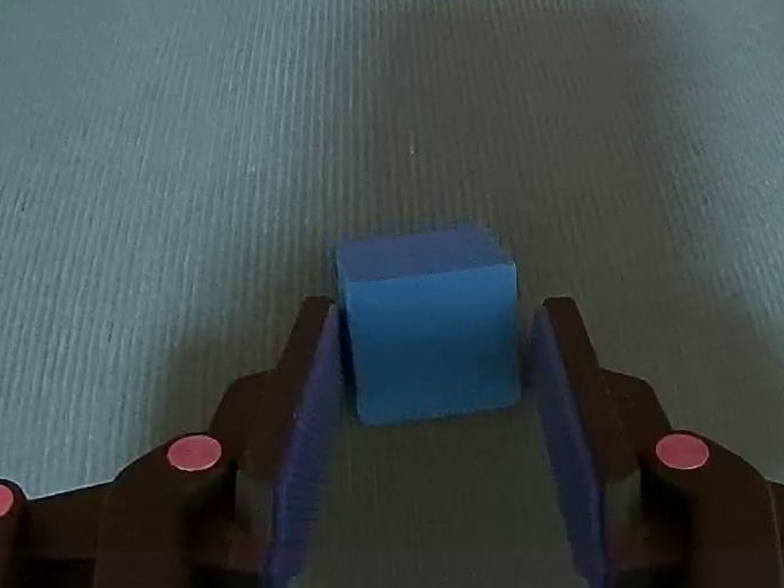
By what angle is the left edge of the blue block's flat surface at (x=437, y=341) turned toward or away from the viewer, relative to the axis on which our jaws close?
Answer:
toward by 1°
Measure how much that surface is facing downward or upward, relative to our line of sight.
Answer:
down by 15°
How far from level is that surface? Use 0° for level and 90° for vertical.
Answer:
38°
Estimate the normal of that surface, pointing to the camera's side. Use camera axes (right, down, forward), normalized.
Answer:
[-0.04, 0.20, -0.98]
